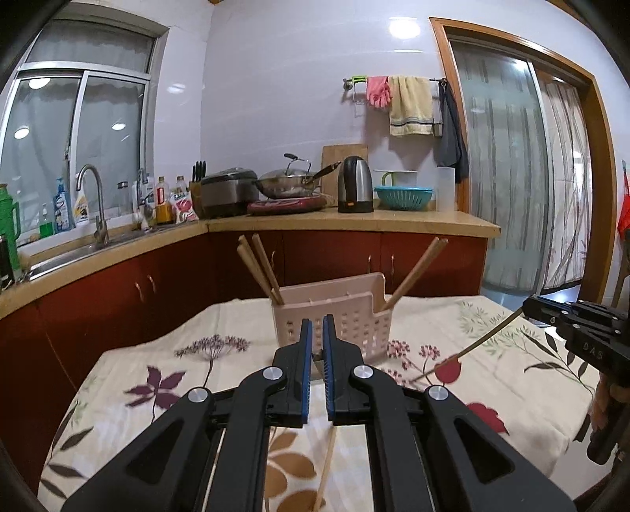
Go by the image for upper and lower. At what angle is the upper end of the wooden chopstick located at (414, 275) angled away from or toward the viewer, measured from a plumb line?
Toward the viewer by 12 deg

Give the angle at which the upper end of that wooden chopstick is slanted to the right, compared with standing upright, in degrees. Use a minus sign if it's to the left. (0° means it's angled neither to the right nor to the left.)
31

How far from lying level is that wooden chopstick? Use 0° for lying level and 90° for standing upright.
58 deg

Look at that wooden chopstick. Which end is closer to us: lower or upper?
The upper end

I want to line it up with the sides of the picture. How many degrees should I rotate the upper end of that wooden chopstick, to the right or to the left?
Turn it to the left by 39 deg

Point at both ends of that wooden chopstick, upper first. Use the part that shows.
(444, 237) and (383, 311)

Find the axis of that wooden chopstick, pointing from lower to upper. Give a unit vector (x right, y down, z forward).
x=0.35, y=-0.73, z=-0.59

